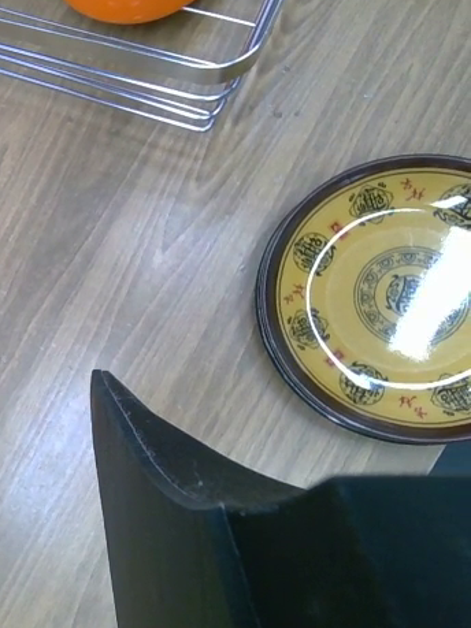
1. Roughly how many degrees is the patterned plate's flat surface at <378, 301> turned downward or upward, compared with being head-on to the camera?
9 degrees upward
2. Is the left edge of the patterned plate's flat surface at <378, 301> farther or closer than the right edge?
closer
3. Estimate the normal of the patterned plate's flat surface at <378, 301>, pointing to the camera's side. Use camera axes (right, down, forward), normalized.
x=0.10, y=-0.12, z=-0.99
